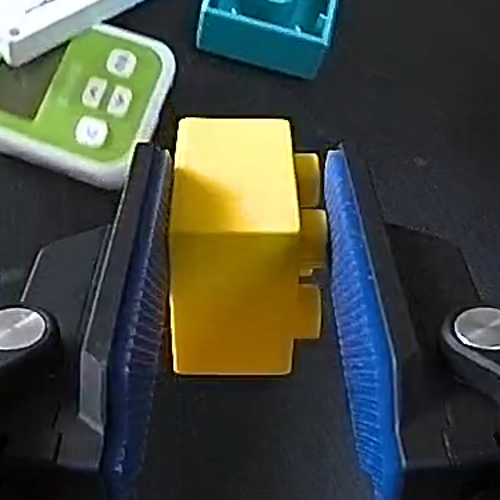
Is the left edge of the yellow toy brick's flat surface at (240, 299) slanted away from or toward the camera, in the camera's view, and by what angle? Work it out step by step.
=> Normal (right, down, forward): (0.00, 0.70, -0.71)
Result: Away by 1 degree.
